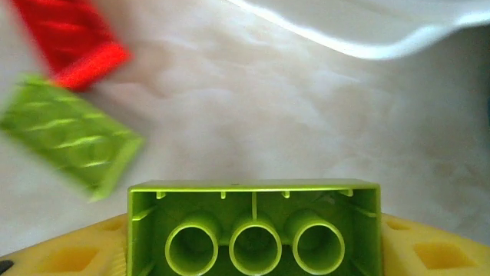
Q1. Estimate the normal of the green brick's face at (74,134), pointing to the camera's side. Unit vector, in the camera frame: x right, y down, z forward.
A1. [-0.08, -0.11, -0.99]

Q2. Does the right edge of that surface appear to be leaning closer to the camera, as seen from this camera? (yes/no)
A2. yes

